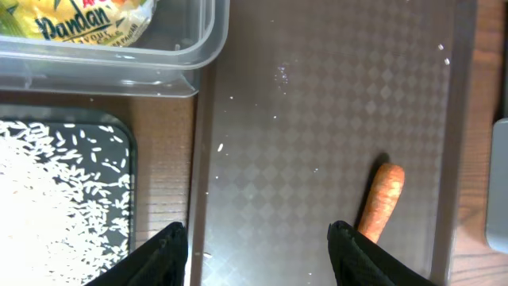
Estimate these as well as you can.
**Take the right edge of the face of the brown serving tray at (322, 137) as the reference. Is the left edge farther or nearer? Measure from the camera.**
nearer

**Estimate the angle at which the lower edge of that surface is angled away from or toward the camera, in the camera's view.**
away from the camera by 2°

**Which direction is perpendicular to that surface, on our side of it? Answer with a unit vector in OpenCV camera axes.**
x=0.30, y=0.05, z=-0.95

